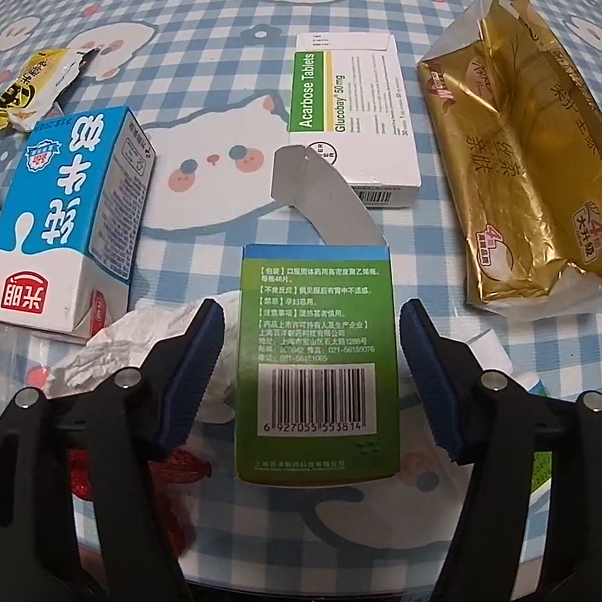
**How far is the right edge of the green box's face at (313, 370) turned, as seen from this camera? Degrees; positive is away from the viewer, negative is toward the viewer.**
4

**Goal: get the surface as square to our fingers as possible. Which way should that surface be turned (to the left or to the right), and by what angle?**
Turn it 5° left.

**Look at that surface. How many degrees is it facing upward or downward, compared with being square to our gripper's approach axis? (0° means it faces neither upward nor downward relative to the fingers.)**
43° up.

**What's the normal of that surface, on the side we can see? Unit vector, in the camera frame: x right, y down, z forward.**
(0.03, -0.26, -0.97)

